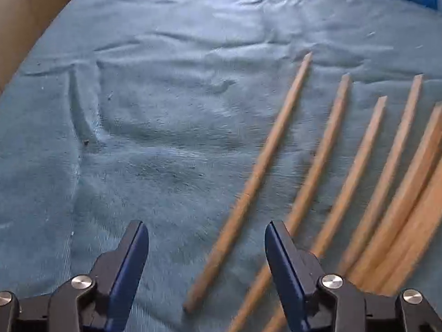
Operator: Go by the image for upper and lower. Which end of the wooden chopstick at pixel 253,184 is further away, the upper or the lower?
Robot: The upper end.
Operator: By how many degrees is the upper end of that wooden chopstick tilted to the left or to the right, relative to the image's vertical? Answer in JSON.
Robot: {"direction": "right", "degrees": 25}
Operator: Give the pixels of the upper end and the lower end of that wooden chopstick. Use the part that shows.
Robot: 310,52 and 187,312
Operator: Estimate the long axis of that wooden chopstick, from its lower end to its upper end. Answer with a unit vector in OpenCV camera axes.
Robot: (0.43, -0.78, 0.45)
